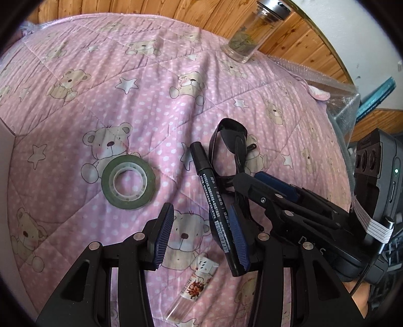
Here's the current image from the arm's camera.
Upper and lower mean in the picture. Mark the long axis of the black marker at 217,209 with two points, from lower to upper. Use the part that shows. 238,276 and 195,141
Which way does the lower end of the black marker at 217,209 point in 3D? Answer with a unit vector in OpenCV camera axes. x=0.26, y=0.83, z=-0.50
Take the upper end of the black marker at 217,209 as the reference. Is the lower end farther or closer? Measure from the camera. Closer.
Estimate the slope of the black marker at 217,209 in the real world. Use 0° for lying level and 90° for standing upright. 15 degrees.
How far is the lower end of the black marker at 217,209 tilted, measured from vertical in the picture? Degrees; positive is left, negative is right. -18
